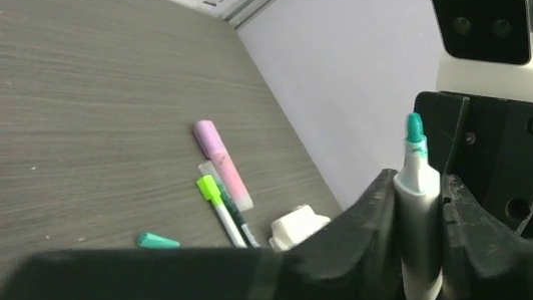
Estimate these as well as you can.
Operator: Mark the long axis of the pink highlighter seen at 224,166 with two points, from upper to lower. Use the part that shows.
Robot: 199,121 and 248,209
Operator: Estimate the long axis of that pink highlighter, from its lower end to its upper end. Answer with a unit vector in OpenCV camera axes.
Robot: (-0.47, -0.85, 0.25)
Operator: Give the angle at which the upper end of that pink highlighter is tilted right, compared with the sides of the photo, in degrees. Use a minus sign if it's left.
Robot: -29
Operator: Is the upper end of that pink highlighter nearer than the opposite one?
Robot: Nope.
